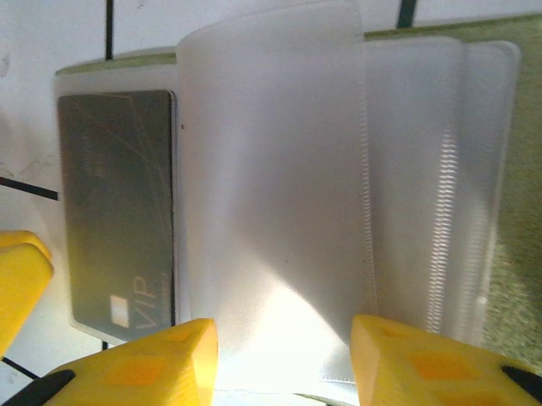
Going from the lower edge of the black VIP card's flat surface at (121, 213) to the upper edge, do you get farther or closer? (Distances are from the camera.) Closer
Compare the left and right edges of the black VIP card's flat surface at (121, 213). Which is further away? Left
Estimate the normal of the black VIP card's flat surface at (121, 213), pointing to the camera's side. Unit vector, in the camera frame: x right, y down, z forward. x=-0.45, y=0.12, z=-0.89
